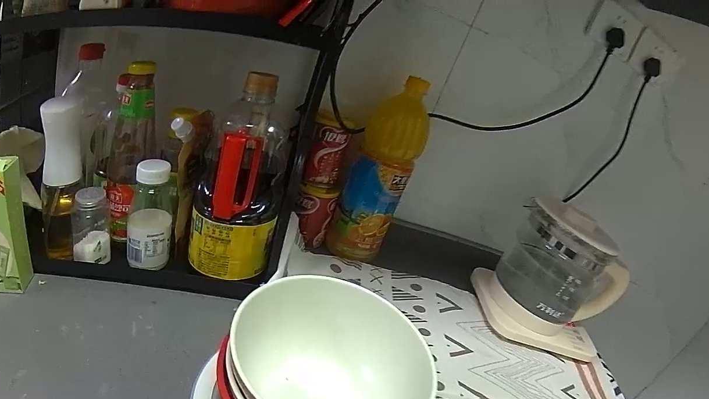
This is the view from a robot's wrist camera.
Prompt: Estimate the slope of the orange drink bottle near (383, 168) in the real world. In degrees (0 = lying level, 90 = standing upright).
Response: 84°.

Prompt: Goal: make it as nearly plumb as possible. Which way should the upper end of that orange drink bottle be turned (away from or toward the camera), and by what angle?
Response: Turn it toward the camera by 6°.

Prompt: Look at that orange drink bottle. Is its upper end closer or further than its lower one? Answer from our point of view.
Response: Closer.

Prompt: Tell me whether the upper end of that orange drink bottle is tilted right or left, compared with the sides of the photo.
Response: Right.

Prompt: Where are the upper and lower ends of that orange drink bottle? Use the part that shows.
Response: (421, 78) and (346, 260)

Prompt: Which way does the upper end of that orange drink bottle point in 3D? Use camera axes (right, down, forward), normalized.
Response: [0.33, -0.89, -0.32]

